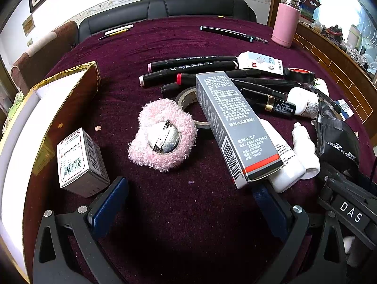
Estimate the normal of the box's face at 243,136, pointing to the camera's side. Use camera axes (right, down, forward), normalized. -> [-0.08, -0.45, -0.89]
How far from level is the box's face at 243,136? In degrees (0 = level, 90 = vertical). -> 4 degrees
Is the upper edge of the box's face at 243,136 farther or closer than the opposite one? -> farther
